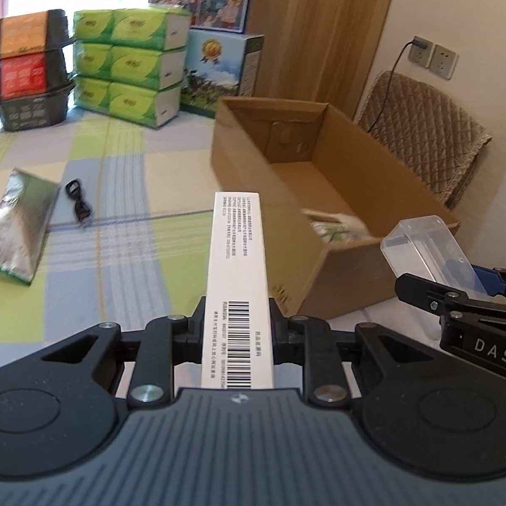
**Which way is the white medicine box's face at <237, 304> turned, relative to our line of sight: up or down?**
up

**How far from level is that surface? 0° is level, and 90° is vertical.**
7°

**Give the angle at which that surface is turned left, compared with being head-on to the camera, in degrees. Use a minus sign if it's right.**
-2

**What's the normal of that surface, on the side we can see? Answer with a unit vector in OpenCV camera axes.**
[0.07, -0.68, -0.73]

